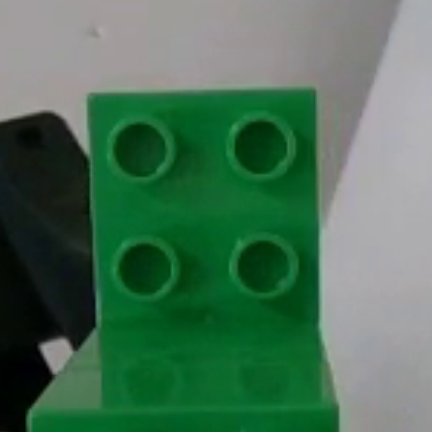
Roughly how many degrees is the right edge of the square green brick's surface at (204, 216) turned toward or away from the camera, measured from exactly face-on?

toward the camera by 1°

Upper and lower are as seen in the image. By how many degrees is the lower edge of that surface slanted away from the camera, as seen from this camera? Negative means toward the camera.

-1

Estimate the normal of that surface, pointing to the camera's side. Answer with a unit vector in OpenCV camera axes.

(0.00, -0.02, -1.00)

